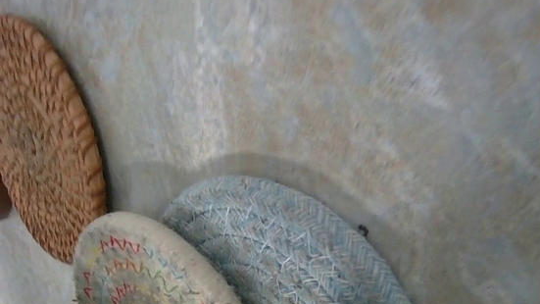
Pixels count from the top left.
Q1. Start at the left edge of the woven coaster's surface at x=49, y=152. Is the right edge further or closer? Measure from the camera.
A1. closer

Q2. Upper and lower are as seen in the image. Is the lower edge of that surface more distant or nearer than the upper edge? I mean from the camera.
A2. more distant

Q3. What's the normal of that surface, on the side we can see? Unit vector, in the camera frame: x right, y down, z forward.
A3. [-0.67, 0.15, -0.73]

